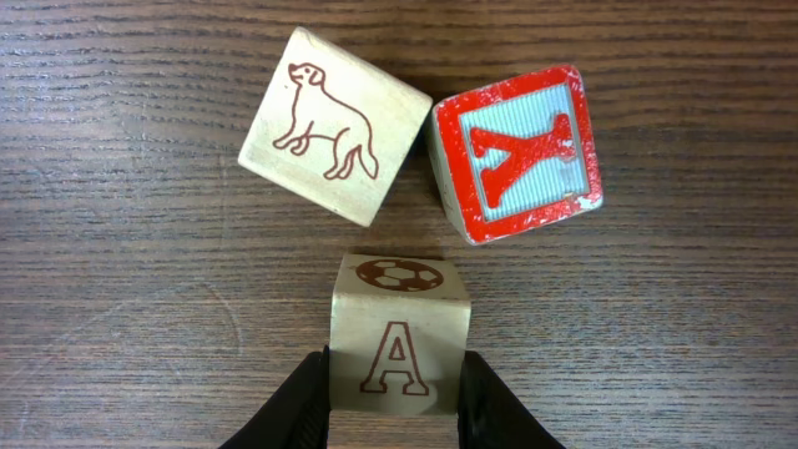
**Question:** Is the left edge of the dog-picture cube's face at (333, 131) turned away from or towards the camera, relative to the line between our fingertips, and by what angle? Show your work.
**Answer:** Normal (right, down, forward): x=0.03, y=0.20, z=-0.98
Line between the fingertips: x=1.00, y=0.01, z=0.00
Result: towards by 2 degrees

